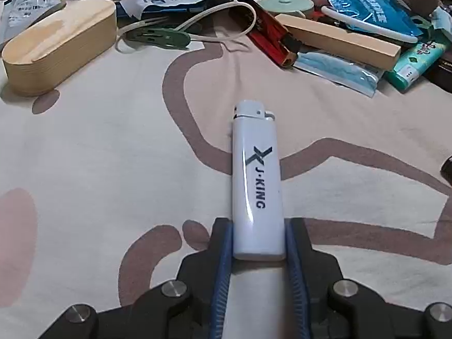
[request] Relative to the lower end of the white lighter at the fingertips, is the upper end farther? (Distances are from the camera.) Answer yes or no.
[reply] Yes
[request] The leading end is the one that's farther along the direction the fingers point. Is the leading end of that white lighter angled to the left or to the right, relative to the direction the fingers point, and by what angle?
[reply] To the left by 4 degrees
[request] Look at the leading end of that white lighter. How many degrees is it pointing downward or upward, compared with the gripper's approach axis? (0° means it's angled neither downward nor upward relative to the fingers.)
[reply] Upward by 35 degrees
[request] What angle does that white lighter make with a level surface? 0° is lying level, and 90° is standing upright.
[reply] 2 degrees
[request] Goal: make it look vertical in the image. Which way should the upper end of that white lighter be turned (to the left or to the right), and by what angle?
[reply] Turn it to the right by 4 degrees
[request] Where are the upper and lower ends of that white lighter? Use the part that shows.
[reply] x=251, y=99 and x=262, y=260
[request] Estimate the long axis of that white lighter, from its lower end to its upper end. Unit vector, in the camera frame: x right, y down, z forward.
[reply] [0.00, -0.81, 0.59]
